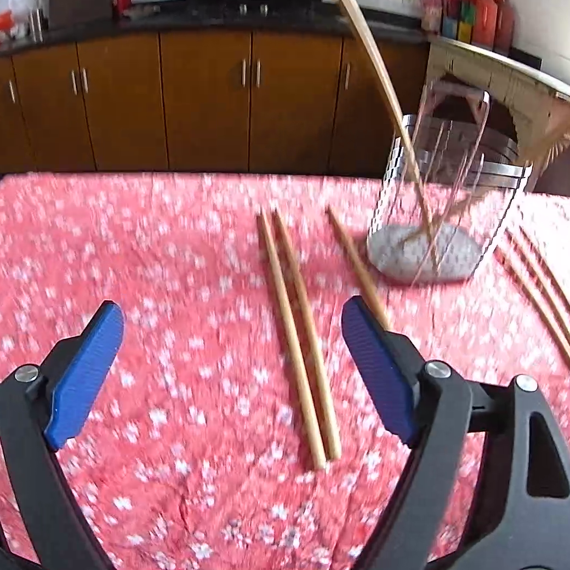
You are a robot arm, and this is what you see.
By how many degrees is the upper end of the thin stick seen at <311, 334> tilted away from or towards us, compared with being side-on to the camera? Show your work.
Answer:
Ends: upper <278, 208>; lower <338, 459>
Axis, lower to upper (right, down, forward): [-0.17, -0.75, 0.64]
Result: Away by 36°
